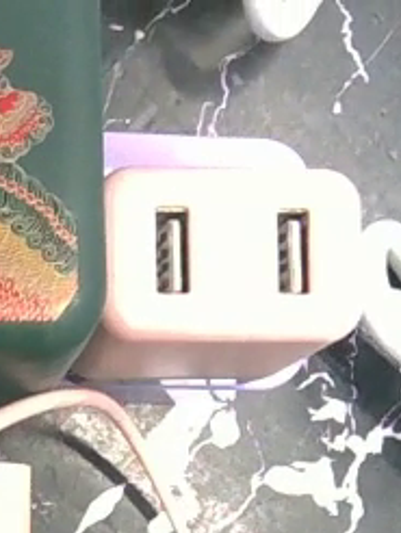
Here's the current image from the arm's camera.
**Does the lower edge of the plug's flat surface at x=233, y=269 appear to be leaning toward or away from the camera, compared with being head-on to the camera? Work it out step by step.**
Normal (right, down, forward): (0.31, -0.25, -0.92)
Result: Toward.

